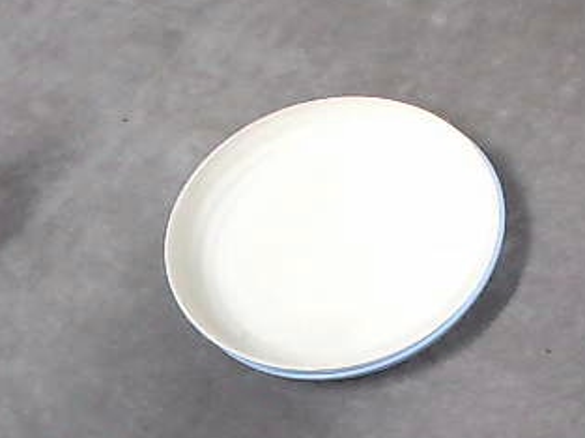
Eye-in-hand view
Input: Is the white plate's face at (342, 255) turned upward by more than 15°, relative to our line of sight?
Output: yes
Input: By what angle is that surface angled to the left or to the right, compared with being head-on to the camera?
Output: to the left by 22°
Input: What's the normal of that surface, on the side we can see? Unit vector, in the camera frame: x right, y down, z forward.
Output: x=-0.36, y=-0.58, z=-0.73
